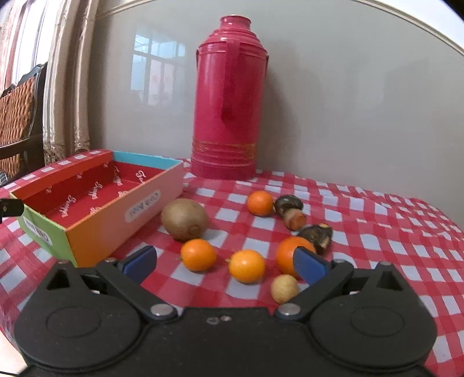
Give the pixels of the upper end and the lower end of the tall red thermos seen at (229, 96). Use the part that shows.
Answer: (235, 14) and (223, 179)
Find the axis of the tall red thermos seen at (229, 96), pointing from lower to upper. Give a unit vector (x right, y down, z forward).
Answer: (0.07, -0.91, -0.41)
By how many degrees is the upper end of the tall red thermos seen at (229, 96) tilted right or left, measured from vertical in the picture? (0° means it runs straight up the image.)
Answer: Right by 4°.
